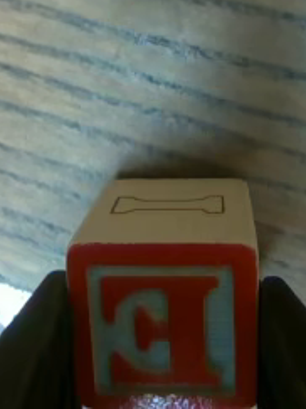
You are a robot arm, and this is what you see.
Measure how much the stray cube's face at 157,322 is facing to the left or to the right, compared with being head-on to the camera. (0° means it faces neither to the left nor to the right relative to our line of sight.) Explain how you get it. Normal (right, down, forward): [-0.08, 0.22, -0.97]
Result: 5 deg left
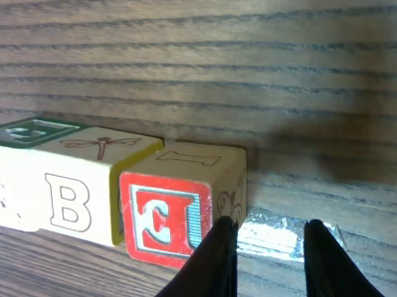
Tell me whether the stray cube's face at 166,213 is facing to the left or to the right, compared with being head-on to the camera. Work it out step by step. Normal (right, down, forward): [-0.41, 0.31, -0.86]
Result: left
